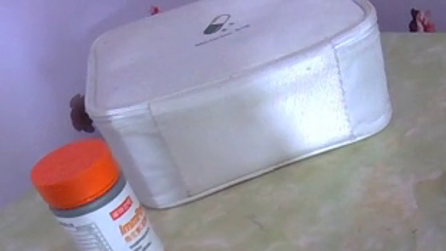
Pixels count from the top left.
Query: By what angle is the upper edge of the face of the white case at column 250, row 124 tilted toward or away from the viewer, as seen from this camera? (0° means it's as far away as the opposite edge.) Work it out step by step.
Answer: Normal (right, down, forward): (0.13, 0.35, -0.93)
Result: 21° toward the viewer
